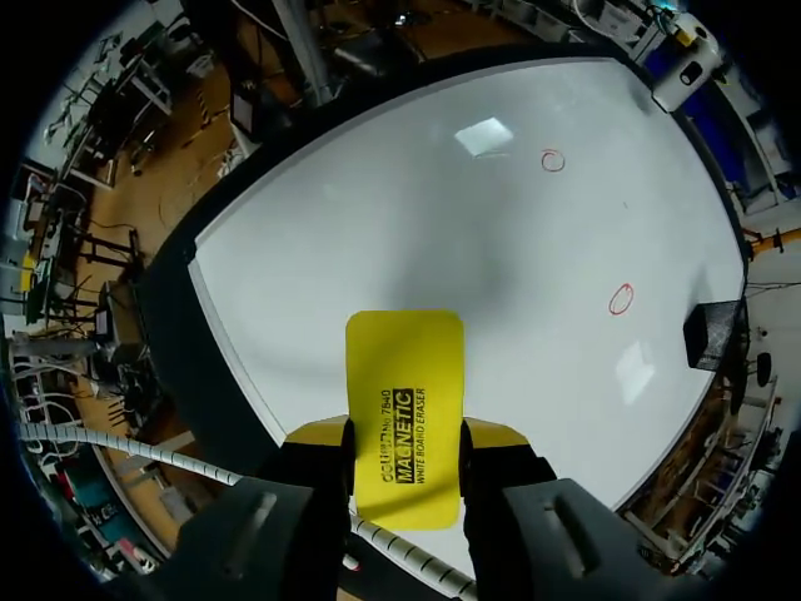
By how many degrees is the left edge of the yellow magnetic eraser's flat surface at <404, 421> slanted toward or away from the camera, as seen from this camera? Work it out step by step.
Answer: Normal (right, down, forward): [-0.05, -0.16, -0.99]
Result: 2 deg away
